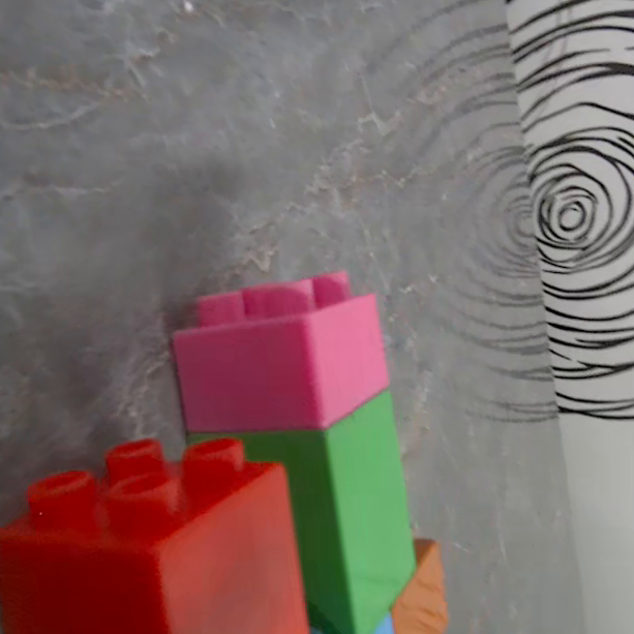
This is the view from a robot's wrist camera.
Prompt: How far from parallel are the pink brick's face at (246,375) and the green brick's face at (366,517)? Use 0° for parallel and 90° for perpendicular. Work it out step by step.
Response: Normal (right, down, forward): x=-0.43, y=0.16, z=-0.89
Other normal: x=0.88, y=-0.09, z=-0.47
Result: 88 deg

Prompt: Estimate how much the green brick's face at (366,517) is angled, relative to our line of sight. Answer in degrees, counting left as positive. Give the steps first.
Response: Normal (right, down, forward): x=0.88, y=-0.09, z=-0.47
Result: -65

